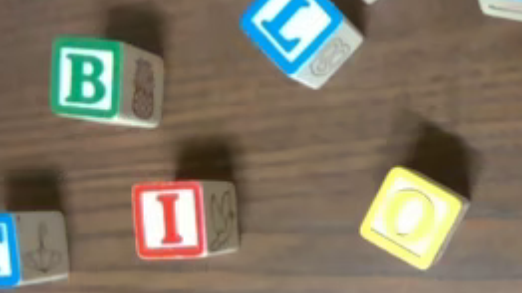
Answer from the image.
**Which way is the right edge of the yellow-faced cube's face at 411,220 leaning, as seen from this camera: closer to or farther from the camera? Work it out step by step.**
Normal (right, down, forward): x=-0.42, y=-0.06, z=-0.91
Result: Closer.

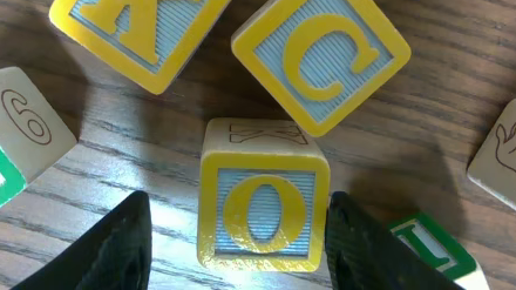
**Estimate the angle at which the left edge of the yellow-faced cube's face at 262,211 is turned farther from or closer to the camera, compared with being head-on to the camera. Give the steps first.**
Normal (right, down, forward): x=0.07, y=0.26, z=-0.96
Result: 5 deg closer.

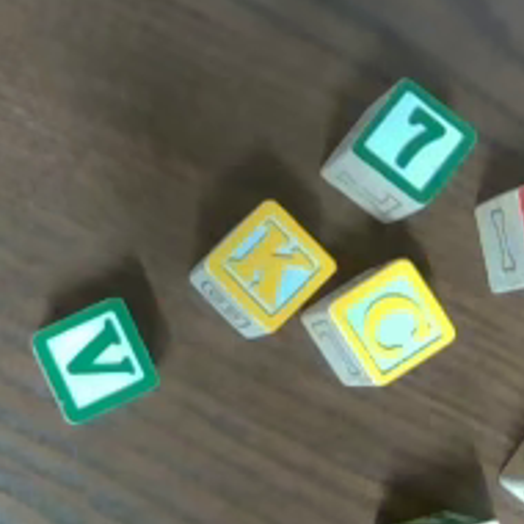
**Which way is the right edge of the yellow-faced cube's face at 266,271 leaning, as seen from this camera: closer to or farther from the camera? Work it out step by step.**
Normal (right, down, forward): x=0.25, y=-0.14, z=-0.96
Result: Farther.

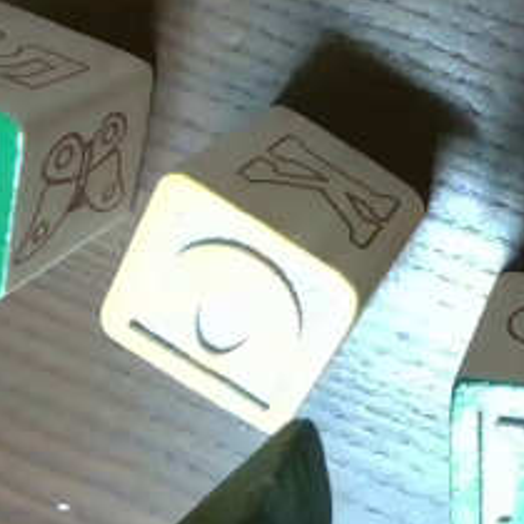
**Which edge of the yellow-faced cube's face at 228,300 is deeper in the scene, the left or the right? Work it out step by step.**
Normal (right, down, forward): x=-0.42, y=0.43, z=-0.80
Result: Left.

